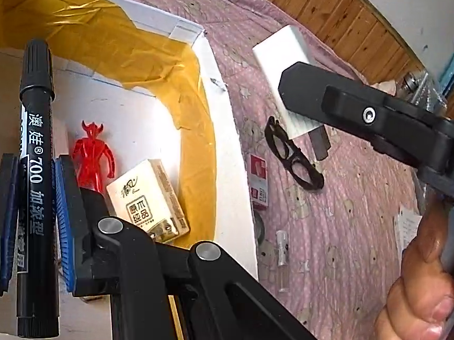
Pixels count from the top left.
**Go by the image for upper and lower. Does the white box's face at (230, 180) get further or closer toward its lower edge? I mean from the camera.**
closer

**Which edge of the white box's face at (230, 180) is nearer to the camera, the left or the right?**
the right edge

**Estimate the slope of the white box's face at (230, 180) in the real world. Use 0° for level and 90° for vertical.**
87°

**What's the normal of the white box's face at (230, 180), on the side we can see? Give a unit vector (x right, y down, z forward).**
(-0.80, -0.15, -0.59)

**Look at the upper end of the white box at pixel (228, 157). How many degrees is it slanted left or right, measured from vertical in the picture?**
8° left

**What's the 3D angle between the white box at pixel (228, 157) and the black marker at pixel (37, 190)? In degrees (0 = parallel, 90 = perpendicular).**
11°

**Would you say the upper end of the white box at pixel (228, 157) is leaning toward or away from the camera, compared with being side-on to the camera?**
away from the camera

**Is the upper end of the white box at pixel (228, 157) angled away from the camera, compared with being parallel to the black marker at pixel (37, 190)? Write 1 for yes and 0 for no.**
1

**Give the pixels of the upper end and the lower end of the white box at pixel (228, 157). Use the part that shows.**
(201, 34) and (236, 281)

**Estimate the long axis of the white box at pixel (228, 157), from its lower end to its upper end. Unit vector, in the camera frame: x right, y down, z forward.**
(-0.15, -0.89, 0.43)

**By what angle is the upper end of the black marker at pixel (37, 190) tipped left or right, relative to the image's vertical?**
0°

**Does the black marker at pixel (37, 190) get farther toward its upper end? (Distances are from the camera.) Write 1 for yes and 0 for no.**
1

